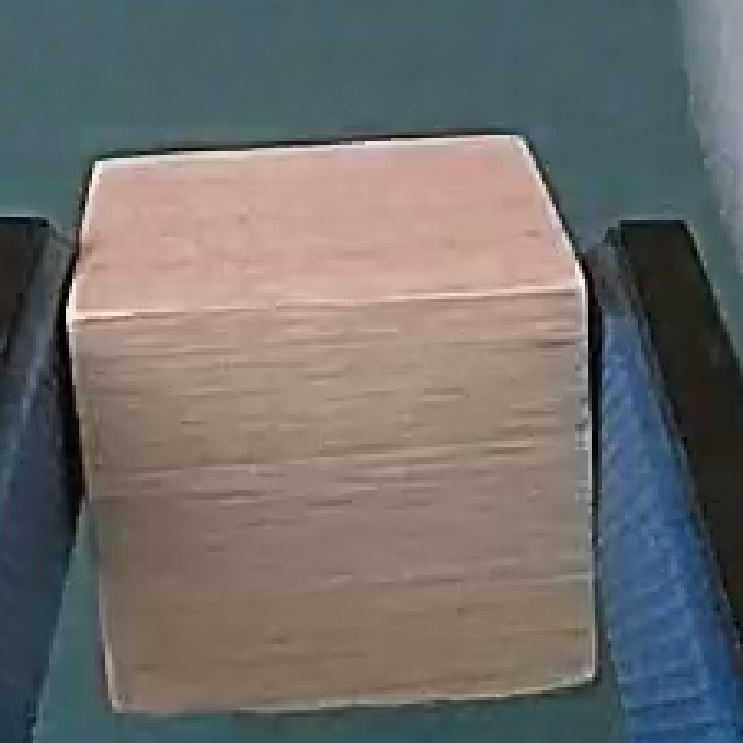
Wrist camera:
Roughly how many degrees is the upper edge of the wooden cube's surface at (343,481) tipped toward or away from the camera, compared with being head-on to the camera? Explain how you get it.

Normal (right, down, forward): x=0.05, y=0.48, z=-0.88
Result: 32° toward the camera.

